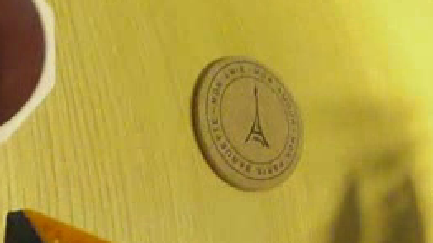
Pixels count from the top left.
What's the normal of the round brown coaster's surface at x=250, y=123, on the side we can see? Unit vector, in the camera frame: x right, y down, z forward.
x=0.66, y=-0.28, z=-0.70
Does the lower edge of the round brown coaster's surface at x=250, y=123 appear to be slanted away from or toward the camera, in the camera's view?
toward the camera
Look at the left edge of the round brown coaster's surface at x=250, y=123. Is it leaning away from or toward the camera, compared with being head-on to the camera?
toward the camera
